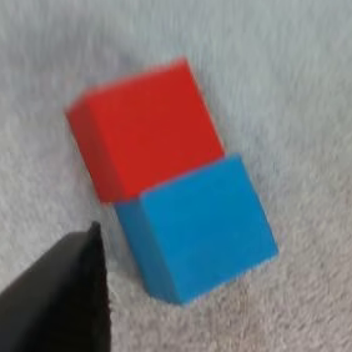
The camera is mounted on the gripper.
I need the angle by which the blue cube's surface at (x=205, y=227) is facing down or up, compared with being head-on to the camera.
2 deg up

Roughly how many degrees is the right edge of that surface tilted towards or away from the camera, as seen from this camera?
20 deg away from the camera

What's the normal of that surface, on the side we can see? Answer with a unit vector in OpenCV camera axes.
x=0.30, y=-0.09, z=-0.95

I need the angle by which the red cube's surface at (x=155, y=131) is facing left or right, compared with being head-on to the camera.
15 deg right

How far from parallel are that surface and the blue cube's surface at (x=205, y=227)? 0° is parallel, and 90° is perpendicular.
1 deg

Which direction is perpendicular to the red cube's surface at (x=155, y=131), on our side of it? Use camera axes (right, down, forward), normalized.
x=0.29, y=-0.09, z=-0.95

